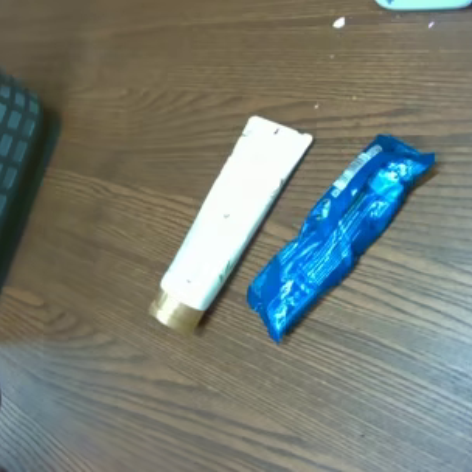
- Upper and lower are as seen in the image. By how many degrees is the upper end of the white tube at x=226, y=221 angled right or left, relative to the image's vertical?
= 30 degrees right
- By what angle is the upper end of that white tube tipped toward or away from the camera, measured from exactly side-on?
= 7 degrees away
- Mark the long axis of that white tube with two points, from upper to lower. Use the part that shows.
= x=285, y=121 and x=166, y=325
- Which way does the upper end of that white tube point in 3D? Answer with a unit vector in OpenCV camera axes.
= [0.50, -0.86, 0.09]
